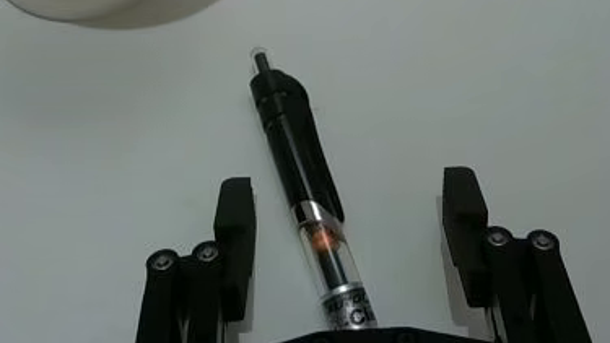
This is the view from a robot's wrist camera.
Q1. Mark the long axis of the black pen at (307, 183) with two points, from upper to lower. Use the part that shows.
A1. (262, 47) and (356, 333)

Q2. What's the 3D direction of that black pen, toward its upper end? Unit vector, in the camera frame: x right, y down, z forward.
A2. (-0.30, -0.88, 0.36)

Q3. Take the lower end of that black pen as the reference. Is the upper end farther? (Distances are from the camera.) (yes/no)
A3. yes

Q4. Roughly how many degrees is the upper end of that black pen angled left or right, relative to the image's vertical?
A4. left by 18 degrees

